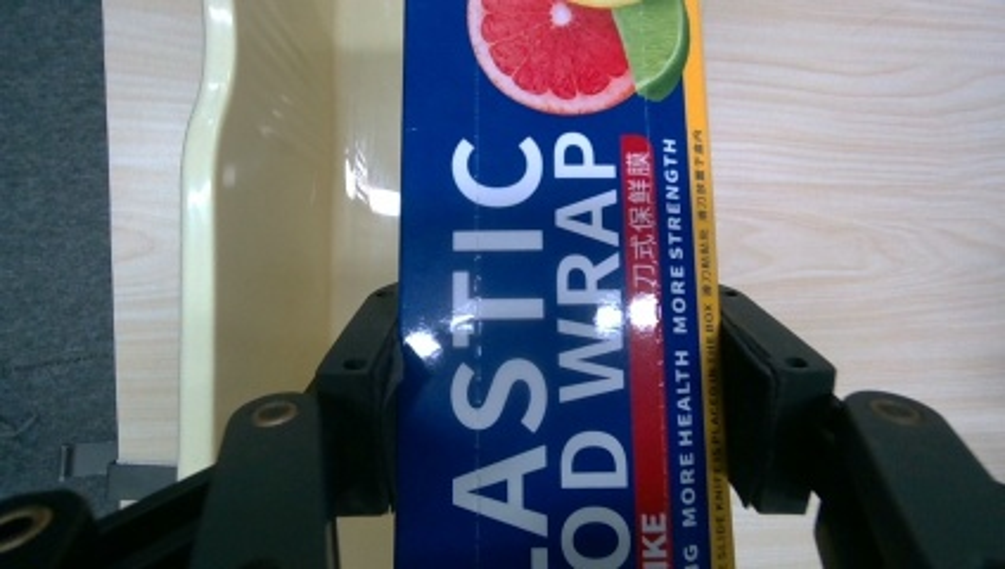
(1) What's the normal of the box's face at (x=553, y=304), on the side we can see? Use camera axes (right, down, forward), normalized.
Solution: [0.03, -0.15, -0.99]
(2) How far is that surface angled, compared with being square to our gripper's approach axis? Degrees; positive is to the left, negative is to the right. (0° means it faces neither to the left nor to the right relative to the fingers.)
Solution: -2
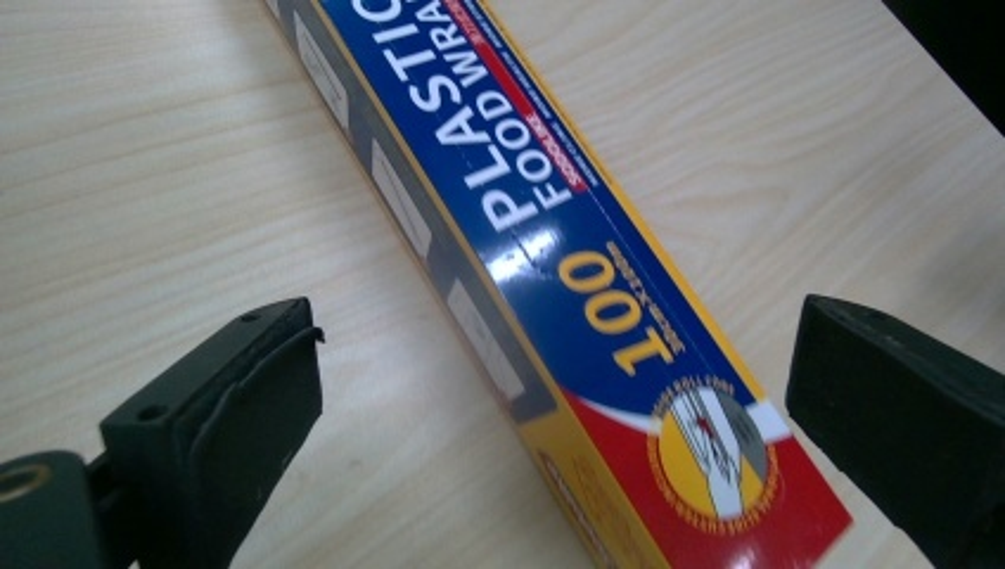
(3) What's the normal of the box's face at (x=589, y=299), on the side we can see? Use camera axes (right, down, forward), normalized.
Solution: [0.24, -0.34, -0.91]
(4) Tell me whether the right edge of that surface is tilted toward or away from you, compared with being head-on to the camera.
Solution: away from me
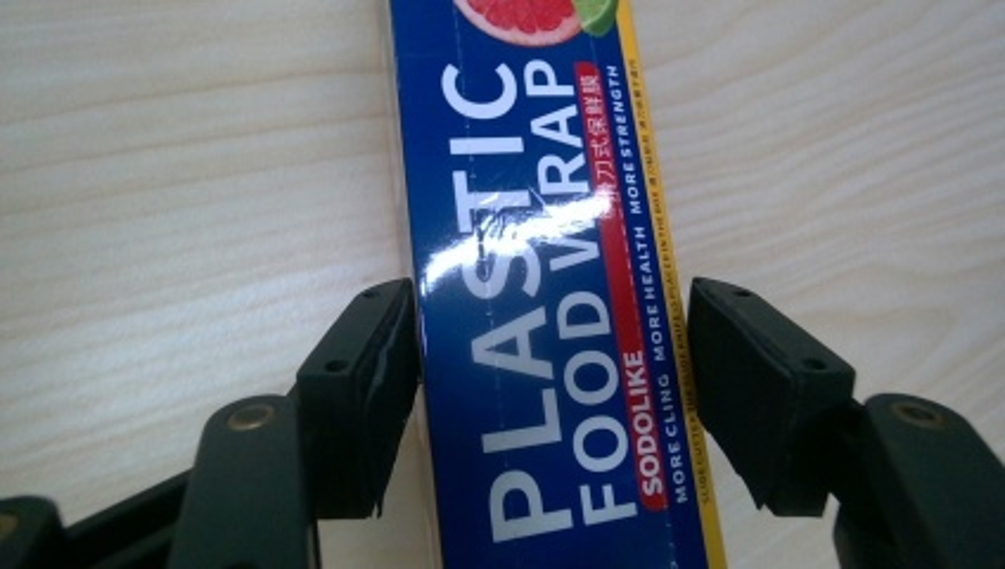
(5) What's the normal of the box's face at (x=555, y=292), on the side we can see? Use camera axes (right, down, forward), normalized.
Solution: [0.19, -0.22, -0.96]
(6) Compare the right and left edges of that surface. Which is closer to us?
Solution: the left edge
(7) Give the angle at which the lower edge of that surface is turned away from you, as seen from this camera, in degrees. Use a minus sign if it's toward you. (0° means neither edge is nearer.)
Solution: -12
